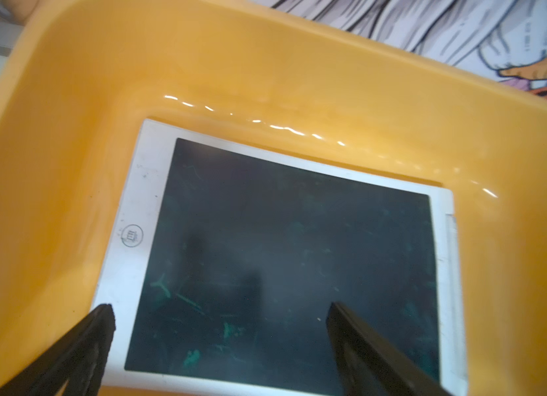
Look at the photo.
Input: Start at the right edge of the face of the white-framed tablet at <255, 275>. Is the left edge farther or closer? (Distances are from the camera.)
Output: Closer.
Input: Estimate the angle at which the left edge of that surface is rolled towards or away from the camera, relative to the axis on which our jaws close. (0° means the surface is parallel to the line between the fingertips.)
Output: 8° towards.
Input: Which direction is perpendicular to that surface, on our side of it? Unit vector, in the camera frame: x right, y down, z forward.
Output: x=0.34, y=-0.16, z=-0.93
